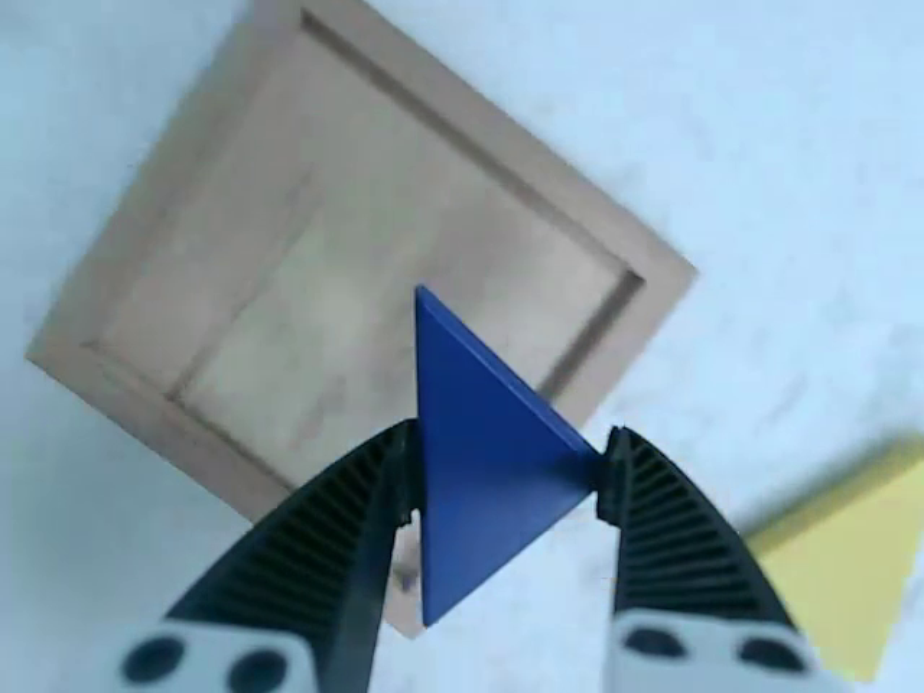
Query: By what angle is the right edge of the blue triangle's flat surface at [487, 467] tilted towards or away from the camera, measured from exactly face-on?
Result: 0 deg.
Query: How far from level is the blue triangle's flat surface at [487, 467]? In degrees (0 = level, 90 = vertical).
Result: 15 deg.
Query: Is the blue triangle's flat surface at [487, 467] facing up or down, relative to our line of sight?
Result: Down.
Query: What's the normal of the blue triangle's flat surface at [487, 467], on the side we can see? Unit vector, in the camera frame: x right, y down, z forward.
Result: (-0.04, 0.41, -0.91)
